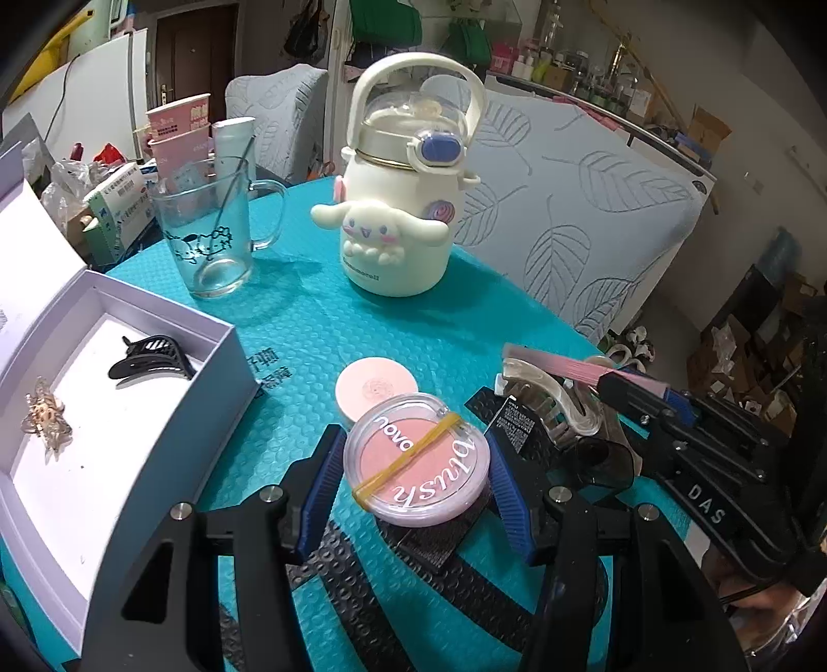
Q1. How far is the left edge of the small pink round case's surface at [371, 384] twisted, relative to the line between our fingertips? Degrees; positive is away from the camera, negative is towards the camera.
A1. -8

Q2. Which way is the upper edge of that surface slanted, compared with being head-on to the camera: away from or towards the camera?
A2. away from the camera

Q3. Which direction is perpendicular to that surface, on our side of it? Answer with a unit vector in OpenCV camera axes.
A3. (0.15, -0.65, -0.75)

